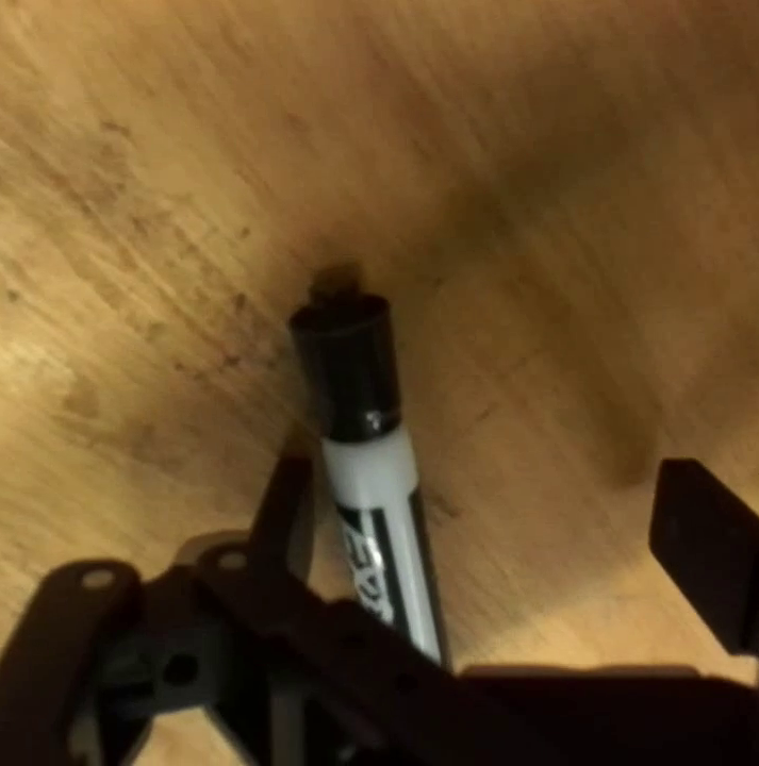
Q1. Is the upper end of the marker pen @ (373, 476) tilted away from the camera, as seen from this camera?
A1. no

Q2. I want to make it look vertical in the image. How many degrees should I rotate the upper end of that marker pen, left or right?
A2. turn it 13° right

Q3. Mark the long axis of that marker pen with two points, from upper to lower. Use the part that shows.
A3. (329, 292) and (420, 672)

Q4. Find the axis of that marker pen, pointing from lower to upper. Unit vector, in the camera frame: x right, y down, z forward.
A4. [-0.20, -0.90, -0.39]

